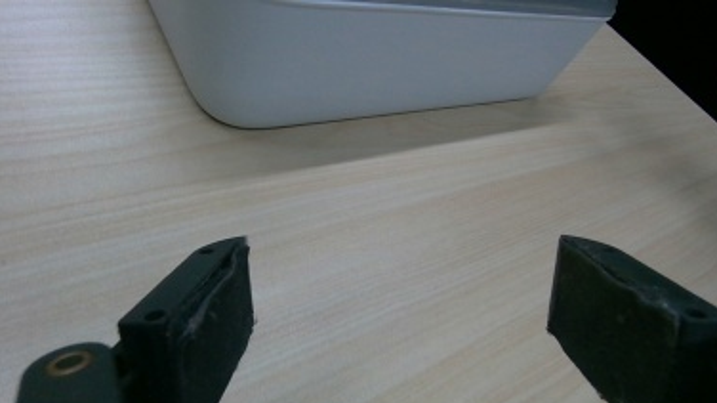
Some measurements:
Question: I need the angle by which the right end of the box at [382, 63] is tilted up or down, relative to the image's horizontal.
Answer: 4 degrees up.

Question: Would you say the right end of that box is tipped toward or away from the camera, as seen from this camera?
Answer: Away.

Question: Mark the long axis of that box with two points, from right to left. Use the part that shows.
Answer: [608, 50] and [167, 78]

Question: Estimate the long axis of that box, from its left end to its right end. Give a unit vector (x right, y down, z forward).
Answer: [0.84, -0.22, 0.50]

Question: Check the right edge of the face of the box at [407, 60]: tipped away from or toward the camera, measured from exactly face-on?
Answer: Away.

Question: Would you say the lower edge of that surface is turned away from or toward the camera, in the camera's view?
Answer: Away.

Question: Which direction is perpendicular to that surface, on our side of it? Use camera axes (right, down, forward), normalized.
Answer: [0.46, 0.79, -0.40]

